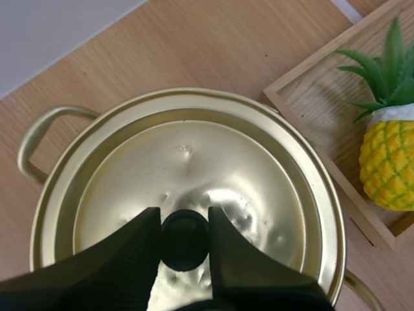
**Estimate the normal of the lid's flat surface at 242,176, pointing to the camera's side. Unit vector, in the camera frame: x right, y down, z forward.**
[-0.05, -0.18, -0.98]

